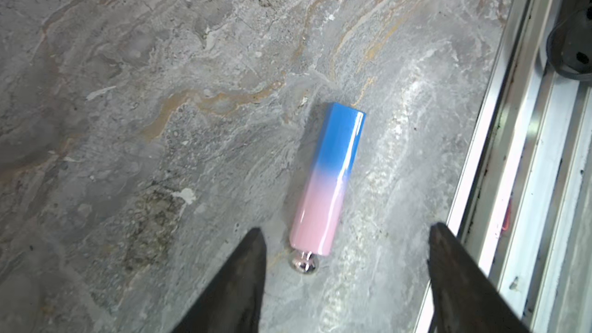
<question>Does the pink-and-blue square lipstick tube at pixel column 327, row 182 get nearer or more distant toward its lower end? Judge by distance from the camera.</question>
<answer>More distant.</answer>
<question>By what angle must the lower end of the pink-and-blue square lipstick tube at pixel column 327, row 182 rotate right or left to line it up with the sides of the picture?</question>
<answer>Turn it 15° right.</answer>
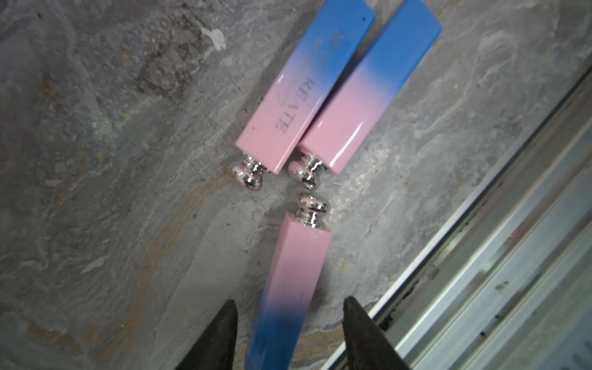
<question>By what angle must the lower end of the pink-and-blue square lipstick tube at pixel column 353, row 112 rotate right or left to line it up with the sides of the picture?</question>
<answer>Turn it 38° right.</answer>
